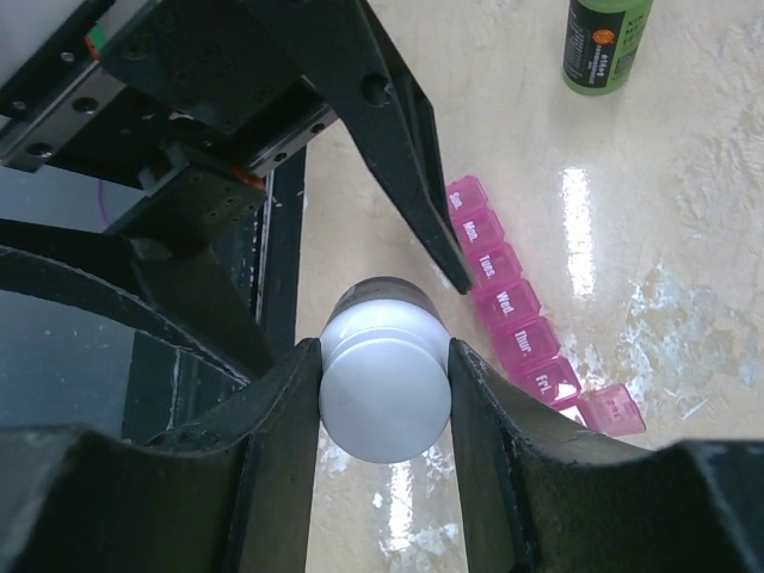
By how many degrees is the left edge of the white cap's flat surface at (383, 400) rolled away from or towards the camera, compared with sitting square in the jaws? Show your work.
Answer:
Normal (right, down, forward): x=0.01, y=0.18, z=-0.98
Line between the fingertips: x=1.00, y=0.00, z=-0.02
Result: 2° towards the camera
